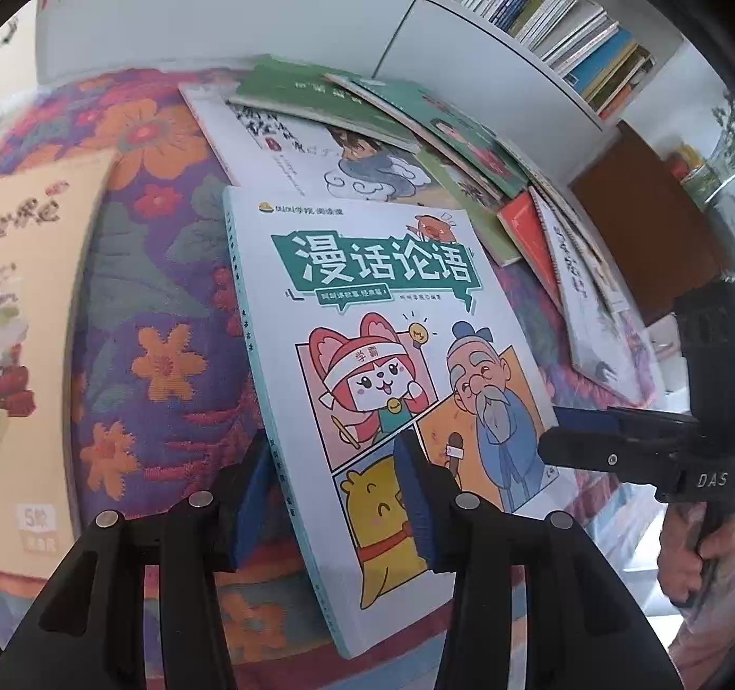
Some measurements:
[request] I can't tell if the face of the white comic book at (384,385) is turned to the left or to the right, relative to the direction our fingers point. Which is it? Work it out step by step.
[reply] Normal (right, down, forward): [0.44, -0.40, -0.81]
Fingers: [-0.11, -0.24, 0.97]
Result: to the right
